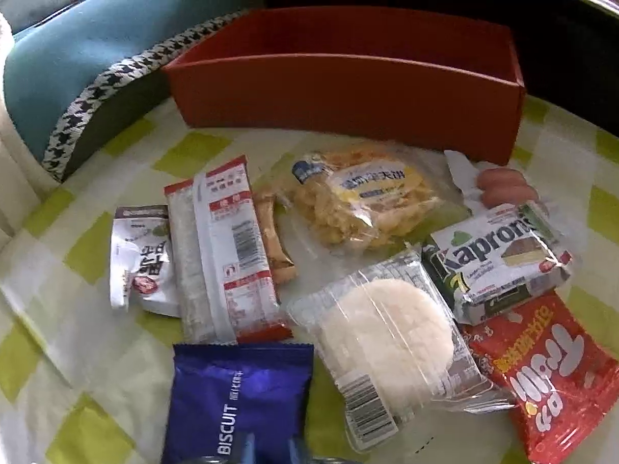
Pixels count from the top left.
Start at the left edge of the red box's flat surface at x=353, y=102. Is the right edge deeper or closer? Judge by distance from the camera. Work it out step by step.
Normal (right, down, forward): (-0.36, 0.72, -0.59)
Result: Closer.

